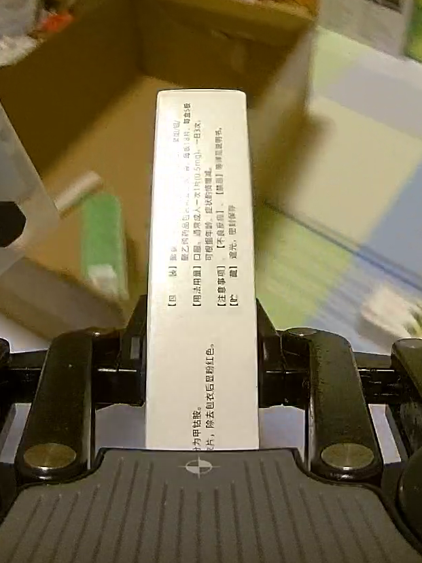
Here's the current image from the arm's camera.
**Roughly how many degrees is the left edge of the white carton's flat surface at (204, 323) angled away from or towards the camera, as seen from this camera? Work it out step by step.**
Normal (right, down, forward): (-0.01, -0.32, -0.95)
Result: 1 degree away from the camera

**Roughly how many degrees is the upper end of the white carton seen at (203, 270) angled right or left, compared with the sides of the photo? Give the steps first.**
Ends: upper (210, 89); lower (196, 450)
Result: 2 degrees right

